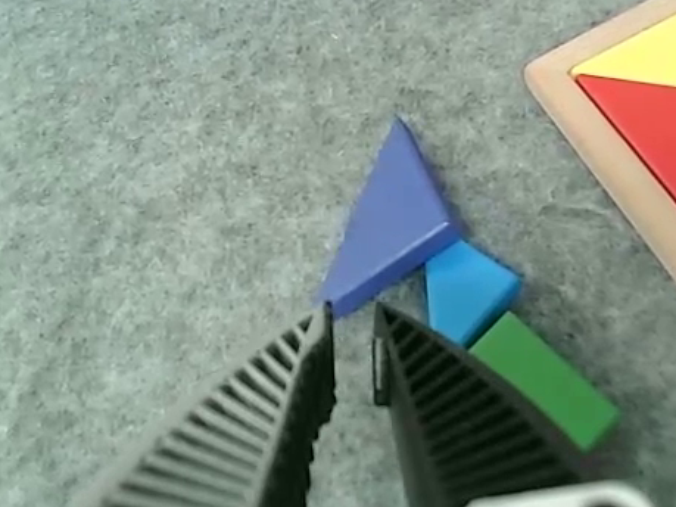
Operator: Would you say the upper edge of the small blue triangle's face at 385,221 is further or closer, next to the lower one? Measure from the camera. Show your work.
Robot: Normal (right, down, forward): [-0.40, -0.44, -0.80]
Result: Further
